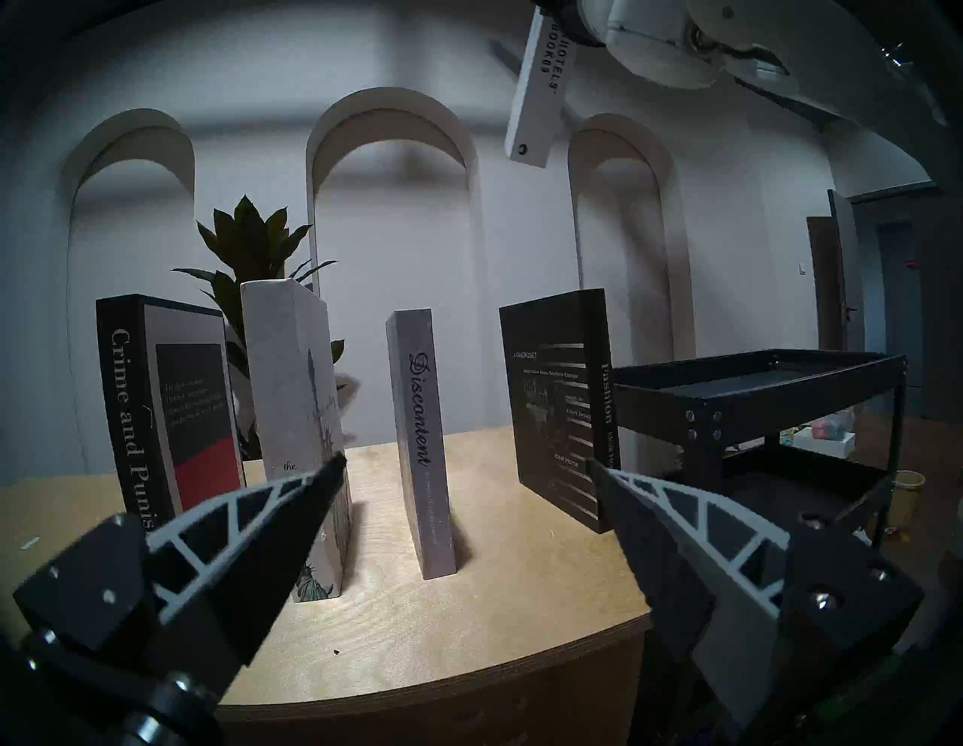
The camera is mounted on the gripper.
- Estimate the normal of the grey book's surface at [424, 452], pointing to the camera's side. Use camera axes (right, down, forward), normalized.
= [0.24, 0.08, -0.97]
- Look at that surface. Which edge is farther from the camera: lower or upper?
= Lower
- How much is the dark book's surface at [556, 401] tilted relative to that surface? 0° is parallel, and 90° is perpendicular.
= 80°
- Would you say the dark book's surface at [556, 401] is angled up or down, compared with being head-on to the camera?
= Down
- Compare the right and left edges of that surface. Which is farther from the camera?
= Left
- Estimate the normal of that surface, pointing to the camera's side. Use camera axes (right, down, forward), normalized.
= [-0.91, 0.16, -0.39]
